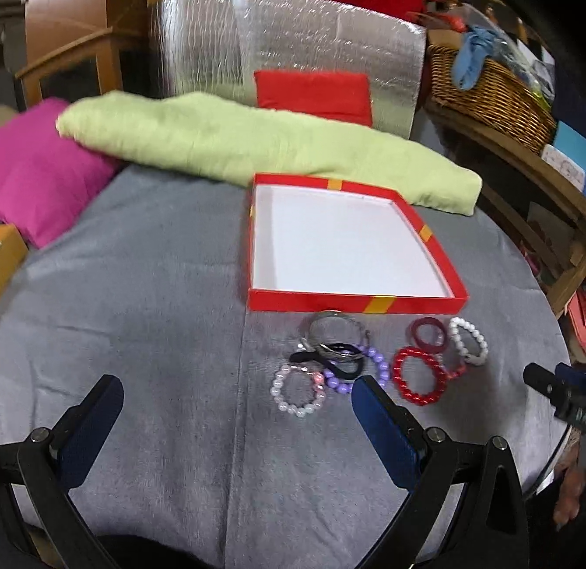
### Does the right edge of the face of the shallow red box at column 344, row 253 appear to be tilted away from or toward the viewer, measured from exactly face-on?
Away from the viewer.

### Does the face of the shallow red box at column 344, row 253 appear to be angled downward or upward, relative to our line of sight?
Upward.

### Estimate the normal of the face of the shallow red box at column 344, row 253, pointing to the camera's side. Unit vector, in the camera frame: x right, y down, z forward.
(0.12, -0.69, -0.71)

